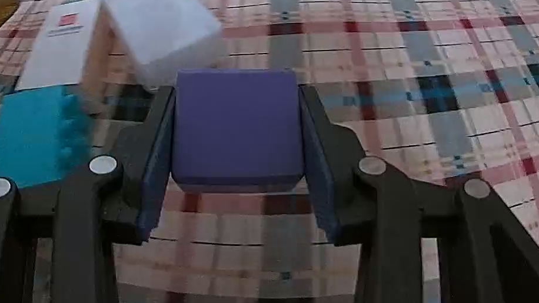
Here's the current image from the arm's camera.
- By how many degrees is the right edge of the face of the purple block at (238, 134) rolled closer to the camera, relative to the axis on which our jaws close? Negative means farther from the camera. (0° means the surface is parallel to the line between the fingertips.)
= -1
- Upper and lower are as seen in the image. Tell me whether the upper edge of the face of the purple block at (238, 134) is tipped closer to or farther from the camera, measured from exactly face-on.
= farther
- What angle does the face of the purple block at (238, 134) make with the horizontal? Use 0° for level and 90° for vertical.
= 15 degrees
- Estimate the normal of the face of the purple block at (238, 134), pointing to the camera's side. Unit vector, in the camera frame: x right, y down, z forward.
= [0.12, -0.26, -0.96]
